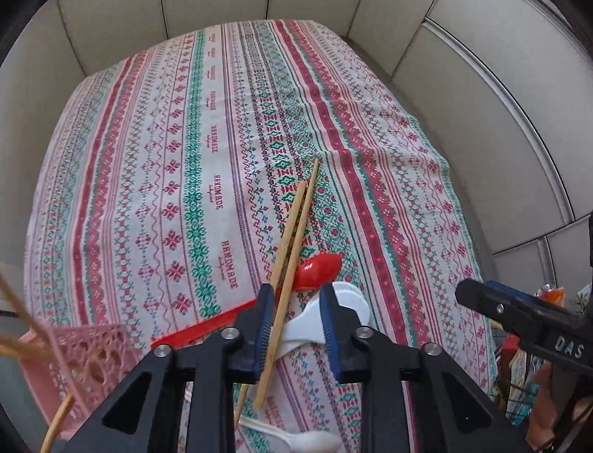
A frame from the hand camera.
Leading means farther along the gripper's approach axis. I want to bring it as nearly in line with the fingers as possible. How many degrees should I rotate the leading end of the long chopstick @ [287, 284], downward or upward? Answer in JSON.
{"turn": "down", "degrees": 56}
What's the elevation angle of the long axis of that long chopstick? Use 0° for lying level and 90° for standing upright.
0°
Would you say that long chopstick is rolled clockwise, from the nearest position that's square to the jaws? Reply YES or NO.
YES
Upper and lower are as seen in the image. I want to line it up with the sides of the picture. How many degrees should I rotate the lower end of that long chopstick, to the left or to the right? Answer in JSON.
{"turn": "right", "degrees": 13}
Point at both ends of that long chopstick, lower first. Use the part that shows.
[258, 408] and [317, 158]
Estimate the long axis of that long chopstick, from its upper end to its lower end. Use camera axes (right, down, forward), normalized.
(-0.22, 0.91, -0.34)
